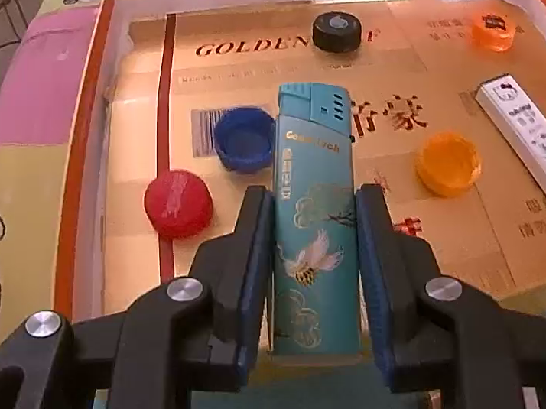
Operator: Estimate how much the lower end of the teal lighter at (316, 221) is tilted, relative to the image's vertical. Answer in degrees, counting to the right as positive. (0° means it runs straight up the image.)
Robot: 0
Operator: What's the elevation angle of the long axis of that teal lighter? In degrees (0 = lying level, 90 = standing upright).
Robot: 5 degrees
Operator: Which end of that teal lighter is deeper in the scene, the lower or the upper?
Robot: the upper end
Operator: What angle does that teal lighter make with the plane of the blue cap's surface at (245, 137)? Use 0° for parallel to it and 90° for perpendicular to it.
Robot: 10 degrees
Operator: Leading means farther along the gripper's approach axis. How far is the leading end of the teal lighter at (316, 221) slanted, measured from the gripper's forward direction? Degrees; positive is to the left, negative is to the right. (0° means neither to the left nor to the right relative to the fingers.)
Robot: 0
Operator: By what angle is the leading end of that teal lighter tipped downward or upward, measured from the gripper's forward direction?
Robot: 35 degrees upward
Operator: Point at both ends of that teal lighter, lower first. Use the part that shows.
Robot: (316, 358) and (315, 82)
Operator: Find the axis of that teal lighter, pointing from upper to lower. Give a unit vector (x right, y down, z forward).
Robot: (-0.05, 0.91, -0.41)
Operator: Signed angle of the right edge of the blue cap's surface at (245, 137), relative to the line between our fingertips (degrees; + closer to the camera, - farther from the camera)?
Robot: -7
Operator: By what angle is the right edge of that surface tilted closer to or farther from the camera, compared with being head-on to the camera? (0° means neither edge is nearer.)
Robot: 0 degrees
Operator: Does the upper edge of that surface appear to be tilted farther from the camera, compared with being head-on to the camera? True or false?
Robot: true
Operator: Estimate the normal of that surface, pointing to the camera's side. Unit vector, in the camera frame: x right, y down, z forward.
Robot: (0.05, -0.24, -0.97)
